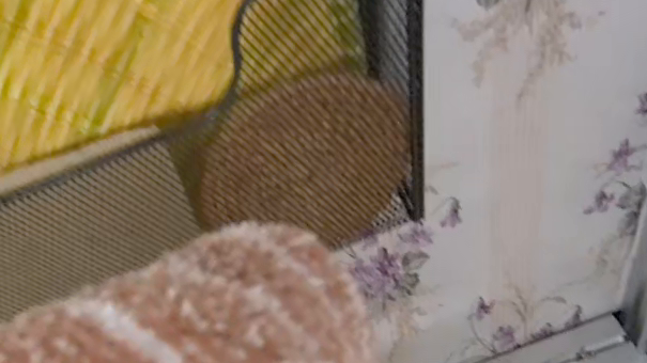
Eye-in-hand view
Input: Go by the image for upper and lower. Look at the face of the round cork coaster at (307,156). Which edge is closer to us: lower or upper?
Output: the upper edge
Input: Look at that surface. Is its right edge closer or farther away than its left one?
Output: farther away
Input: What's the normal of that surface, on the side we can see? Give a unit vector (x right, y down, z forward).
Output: x=0.31, y=0.62, z=-0.72
